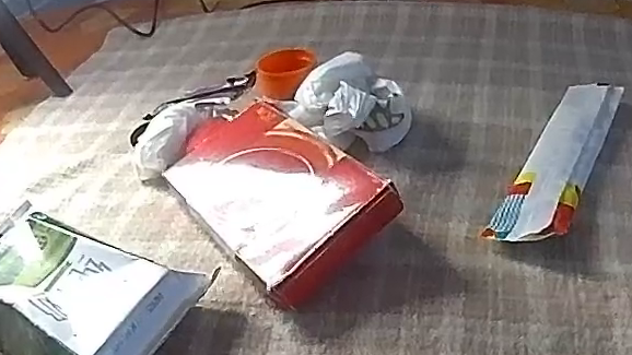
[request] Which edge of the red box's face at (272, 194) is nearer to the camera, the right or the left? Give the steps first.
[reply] Normal (right, down, forward): x=-0.40, y=-0.65, z=-0.65
Result: right
